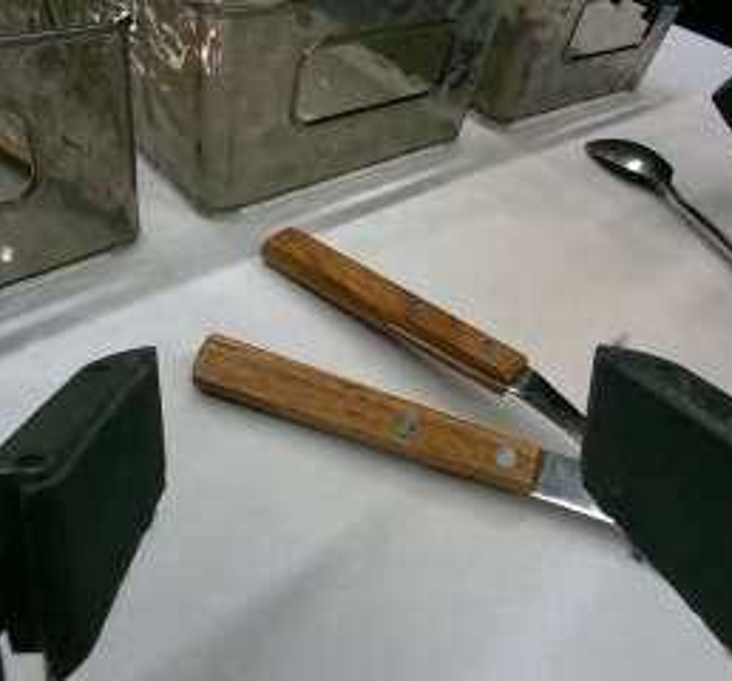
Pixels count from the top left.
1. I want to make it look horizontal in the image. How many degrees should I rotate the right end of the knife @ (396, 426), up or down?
Turn it 18 degrees up
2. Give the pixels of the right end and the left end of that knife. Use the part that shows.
(617, 498) and (196, 359)
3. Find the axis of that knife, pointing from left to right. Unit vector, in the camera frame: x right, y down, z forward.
[0.95, 0.30, -0.07]
